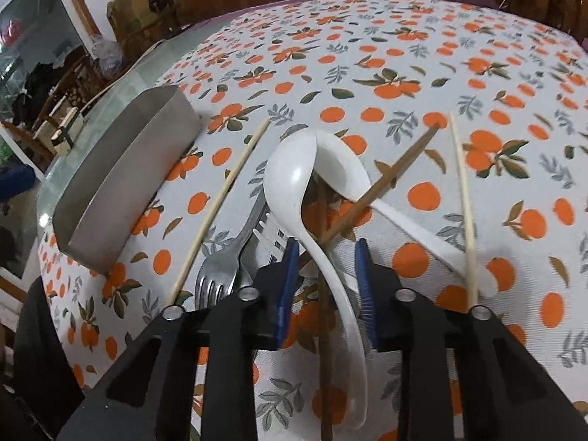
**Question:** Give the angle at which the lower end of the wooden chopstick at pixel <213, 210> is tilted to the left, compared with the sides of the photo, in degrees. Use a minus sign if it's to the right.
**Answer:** 28

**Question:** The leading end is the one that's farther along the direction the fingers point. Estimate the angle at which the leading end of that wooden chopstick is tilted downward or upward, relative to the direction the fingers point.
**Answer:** 44° up

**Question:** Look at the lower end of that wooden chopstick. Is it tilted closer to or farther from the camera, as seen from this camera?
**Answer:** closer

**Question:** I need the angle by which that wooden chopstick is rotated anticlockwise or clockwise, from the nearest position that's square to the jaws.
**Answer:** 25° clockwise

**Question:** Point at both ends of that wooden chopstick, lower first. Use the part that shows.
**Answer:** <168, 307> and <268, 118>

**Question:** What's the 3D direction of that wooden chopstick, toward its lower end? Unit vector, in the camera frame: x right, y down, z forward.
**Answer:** x=-0.36, y=0.87, z=-0.33

